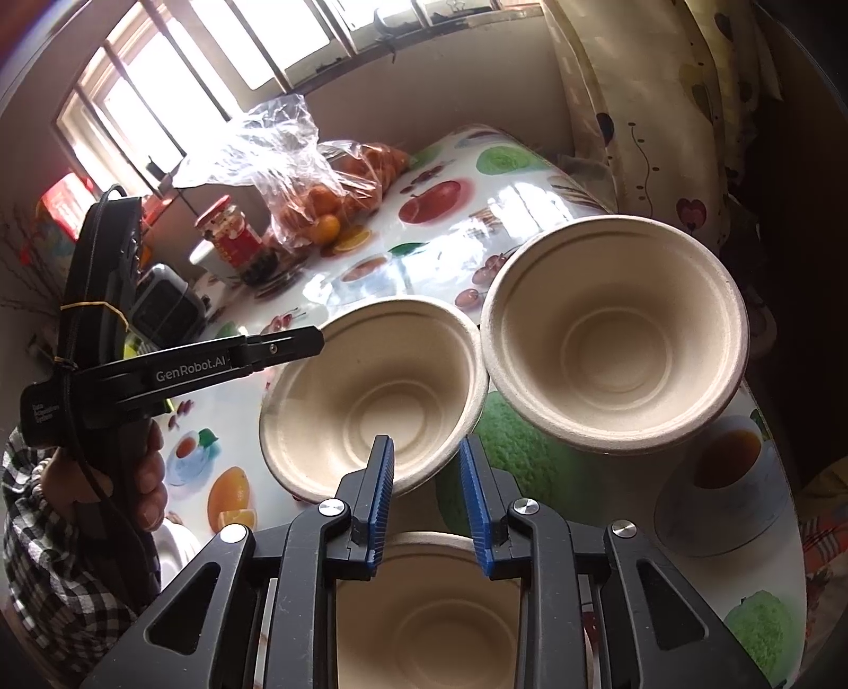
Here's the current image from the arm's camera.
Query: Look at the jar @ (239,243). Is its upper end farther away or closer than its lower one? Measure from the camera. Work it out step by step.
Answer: Ends: upper (211,205); lower (267,280)
Axis, lower to upper (right, down, forward): [-0.33, -0.63, -0.70]
Result: Closer
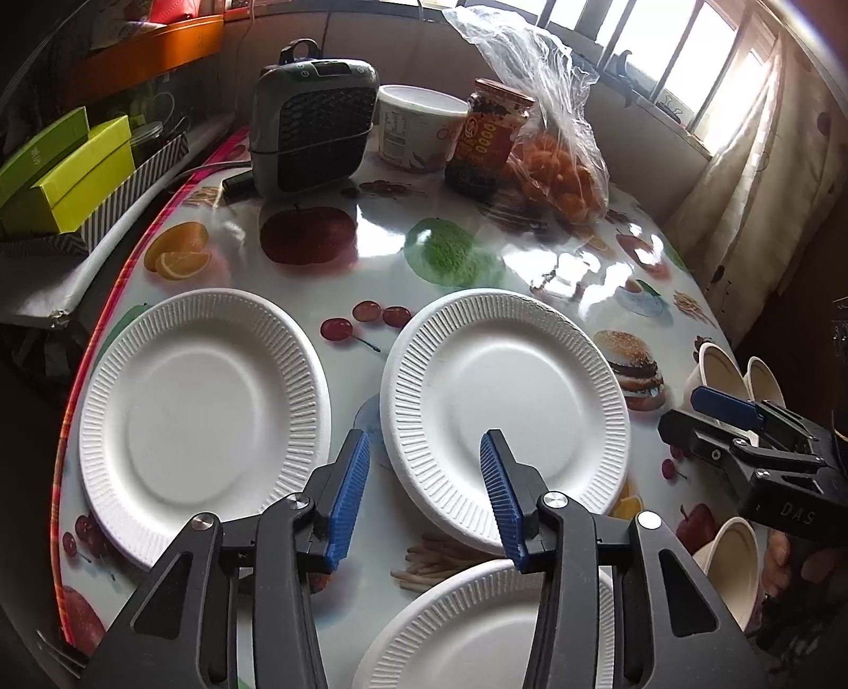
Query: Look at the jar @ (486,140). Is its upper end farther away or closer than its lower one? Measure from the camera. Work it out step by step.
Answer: Ends: upper (507,86); lower (465,194)
Axis, lower to upper (right, down, forward): [0.23, -0.54, -0.81]
Result: Closer
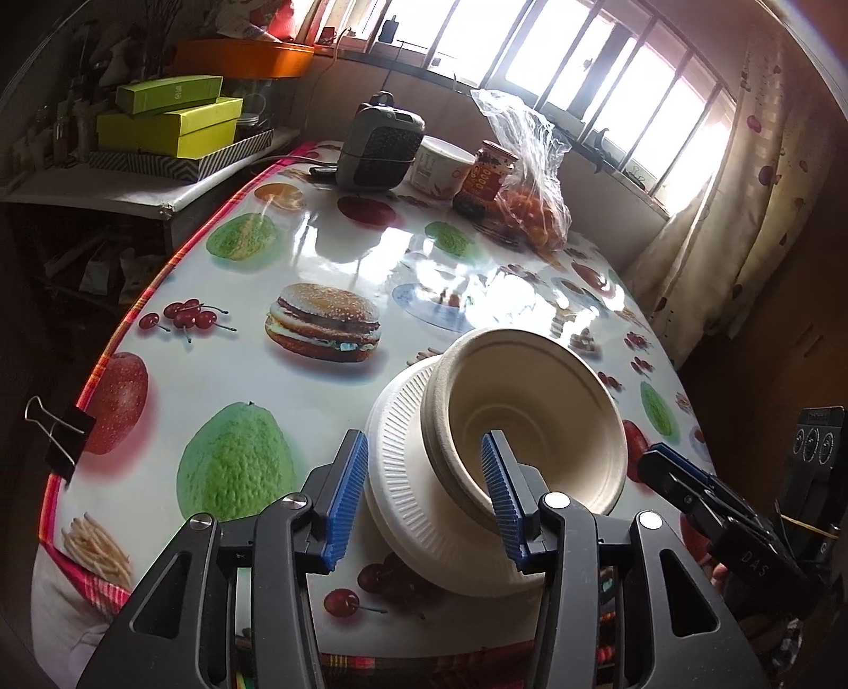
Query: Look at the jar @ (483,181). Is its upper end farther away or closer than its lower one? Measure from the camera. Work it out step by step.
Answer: Ends: upper (501,146); lower (465,216)
Axis, lower to upper (right, down, forward): [0.35, -0.64, -0.69]
Result: Closer
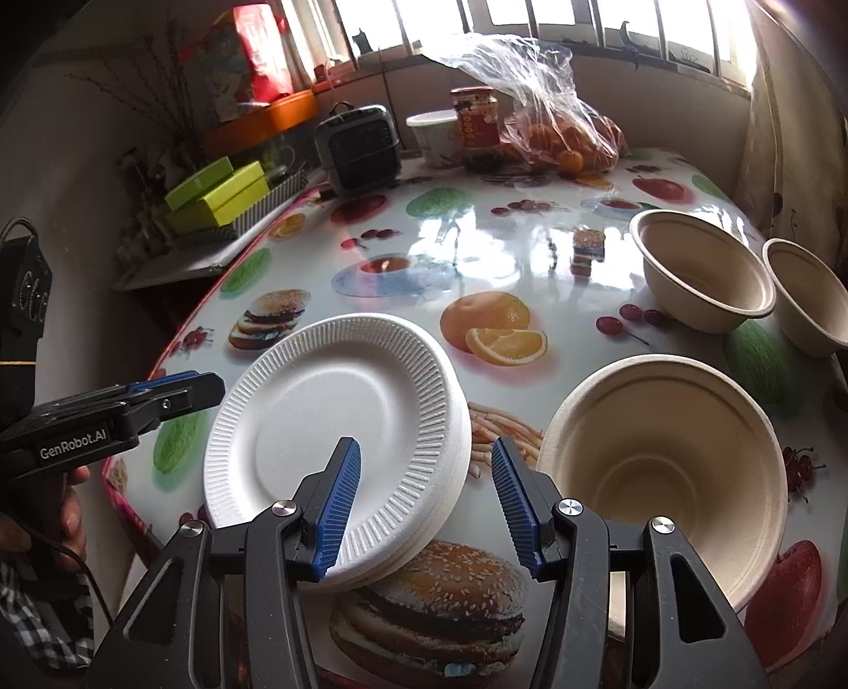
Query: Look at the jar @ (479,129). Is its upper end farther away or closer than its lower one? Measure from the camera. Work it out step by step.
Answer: Ends: upper (472,86); lower (485,172)
Axis, lower to upper (right, down, forward): [-0.19, -0.68, -0.71]
Result: Closer
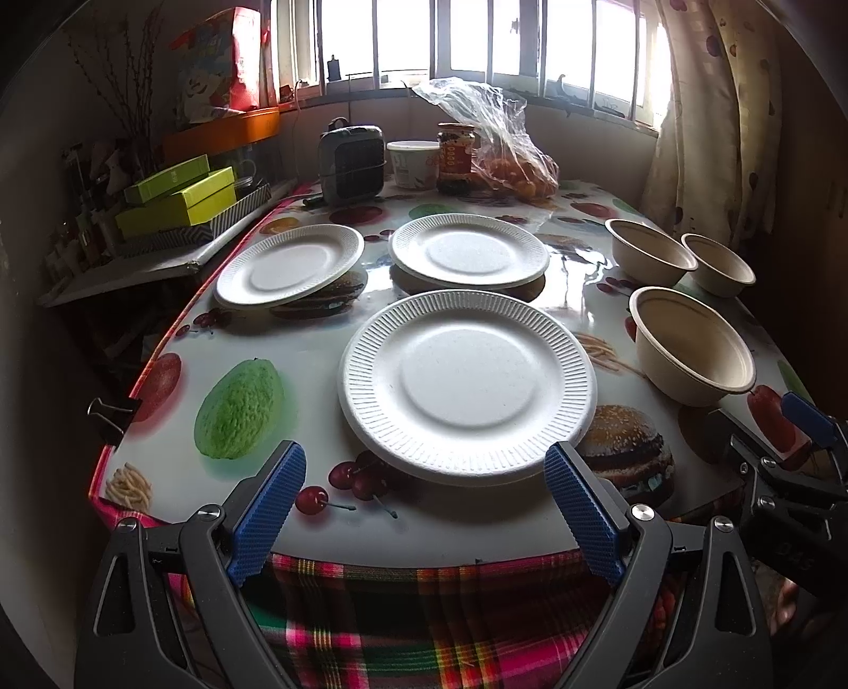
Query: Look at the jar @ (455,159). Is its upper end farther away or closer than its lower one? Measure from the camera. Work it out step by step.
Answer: Ends: upper (457,123); lower (452,195)
Axis, lower to upper (right, down, forward): [0.03, -0.73, -0.68]
Result: Closer
